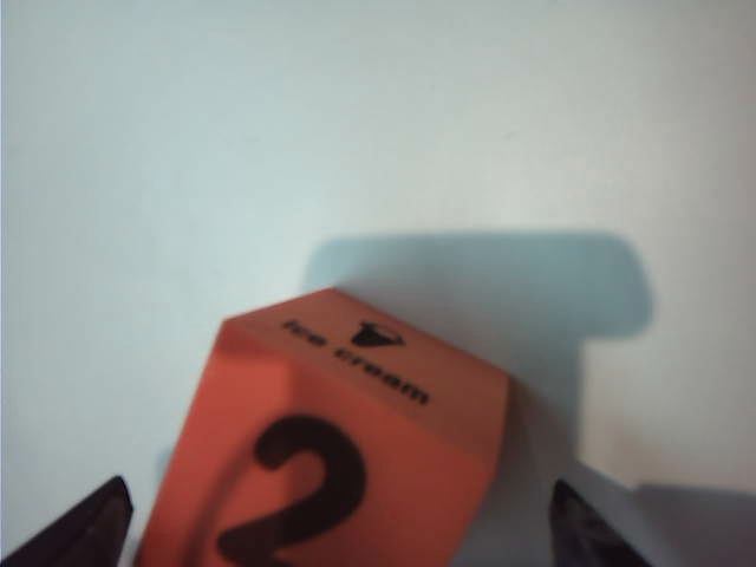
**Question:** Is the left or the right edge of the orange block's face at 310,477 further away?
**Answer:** left

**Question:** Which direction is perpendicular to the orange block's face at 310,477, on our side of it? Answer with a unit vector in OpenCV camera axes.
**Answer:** [-0.25, 0.05, -0.97]

